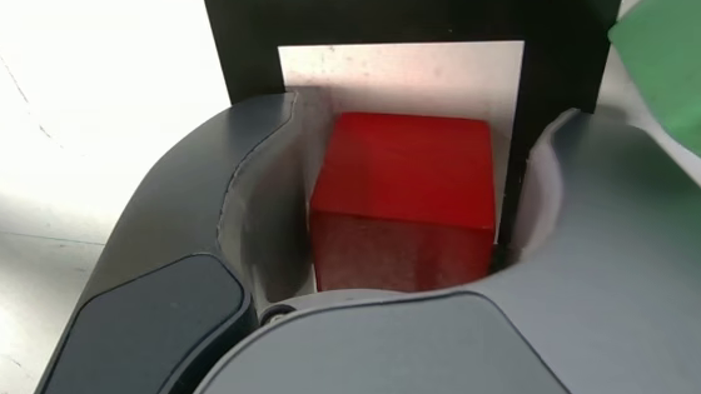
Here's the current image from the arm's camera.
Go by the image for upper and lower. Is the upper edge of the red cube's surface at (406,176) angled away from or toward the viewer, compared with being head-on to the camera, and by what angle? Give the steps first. Normal (right, down, forward): x=-0.05, y=-0.69, z=-0.72
Result: 46° away from the viewer.
